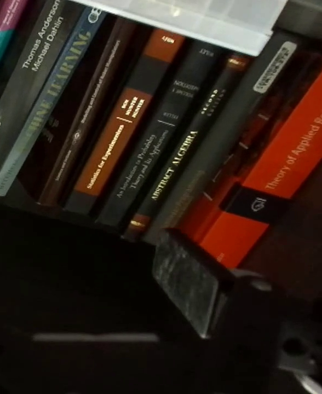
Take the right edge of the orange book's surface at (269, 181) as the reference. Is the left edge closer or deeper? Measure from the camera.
Closer
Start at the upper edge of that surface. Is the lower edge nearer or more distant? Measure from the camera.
More distant
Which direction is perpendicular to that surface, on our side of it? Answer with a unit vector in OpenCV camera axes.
x=0.23, y=0.41, z=-0.88
